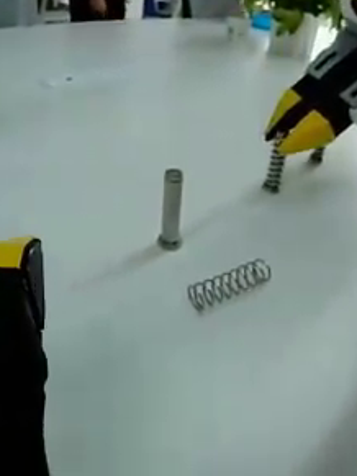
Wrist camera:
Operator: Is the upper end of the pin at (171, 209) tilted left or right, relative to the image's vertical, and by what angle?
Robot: 4° right
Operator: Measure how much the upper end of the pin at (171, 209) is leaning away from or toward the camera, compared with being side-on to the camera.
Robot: 40° toward
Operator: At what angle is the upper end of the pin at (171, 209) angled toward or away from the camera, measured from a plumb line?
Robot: 2° toward
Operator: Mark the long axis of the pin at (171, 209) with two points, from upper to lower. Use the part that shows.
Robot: (174, 168) and (169, 249)
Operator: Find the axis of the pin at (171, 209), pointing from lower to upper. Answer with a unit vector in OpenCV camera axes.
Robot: (0.06, -0.72, -0.69)
